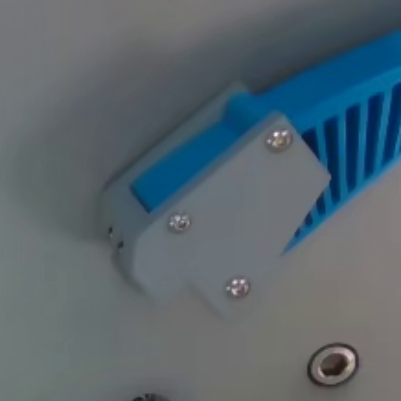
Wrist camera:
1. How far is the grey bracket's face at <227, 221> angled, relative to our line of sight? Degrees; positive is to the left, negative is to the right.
-21
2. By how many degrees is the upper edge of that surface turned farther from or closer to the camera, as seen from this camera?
closer by 22 deg
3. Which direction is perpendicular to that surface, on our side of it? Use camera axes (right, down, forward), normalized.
(0.32, 0.34, -0.88)
